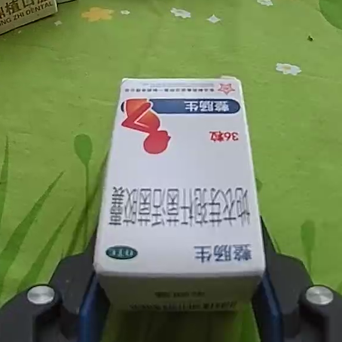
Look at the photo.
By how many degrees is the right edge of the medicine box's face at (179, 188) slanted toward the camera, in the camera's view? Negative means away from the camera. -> 1
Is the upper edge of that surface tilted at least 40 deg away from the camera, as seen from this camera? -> No.
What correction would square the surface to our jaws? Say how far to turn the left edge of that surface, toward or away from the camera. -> 0 deg.
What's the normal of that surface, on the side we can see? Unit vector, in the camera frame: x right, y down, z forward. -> [-0.03, -0.55, -0.83]
